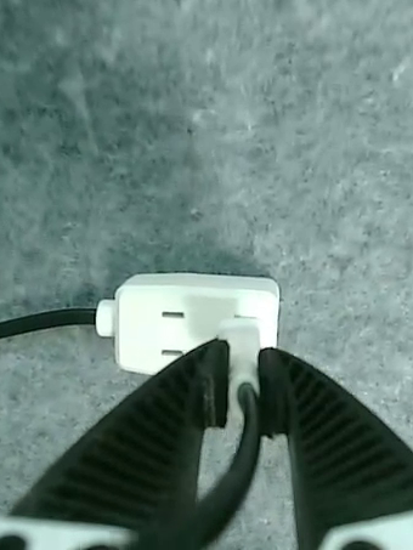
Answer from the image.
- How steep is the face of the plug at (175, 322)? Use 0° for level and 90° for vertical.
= 4 deg.
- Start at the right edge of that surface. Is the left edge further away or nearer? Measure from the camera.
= Further away.
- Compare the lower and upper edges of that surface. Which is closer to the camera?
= The upper edge.
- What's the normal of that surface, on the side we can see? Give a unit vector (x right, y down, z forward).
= (-0.20, 0.18, -0.96)
